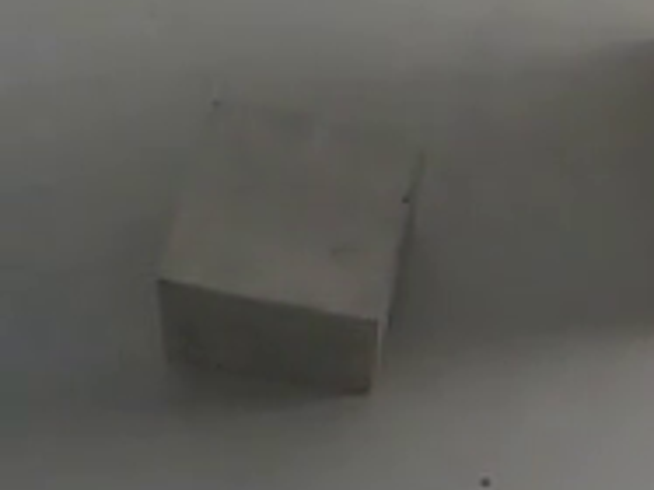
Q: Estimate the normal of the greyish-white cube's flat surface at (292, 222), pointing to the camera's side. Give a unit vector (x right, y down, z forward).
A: (0.01, -0.44, -0.90)
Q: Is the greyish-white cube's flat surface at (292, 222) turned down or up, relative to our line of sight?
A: Up
